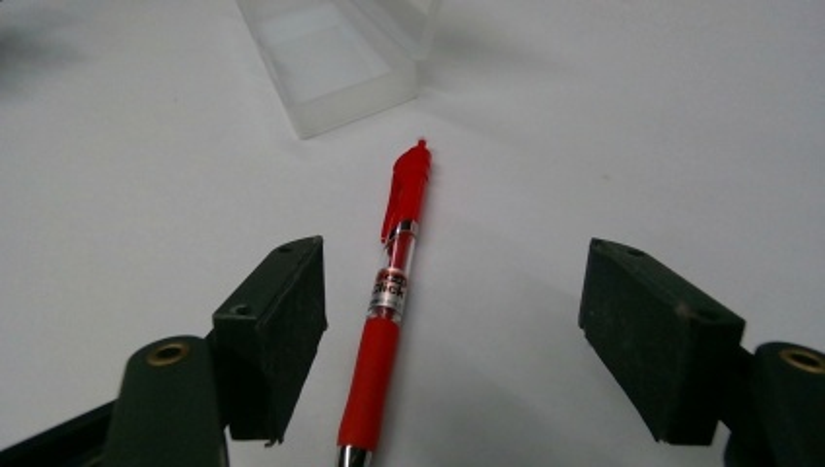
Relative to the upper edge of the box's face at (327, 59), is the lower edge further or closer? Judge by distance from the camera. Closer
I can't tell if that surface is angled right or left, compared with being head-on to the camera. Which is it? Left
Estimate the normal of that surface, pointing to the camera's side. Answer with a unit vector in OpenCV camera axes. x=-0.14, y=-0.63, z=-0.76
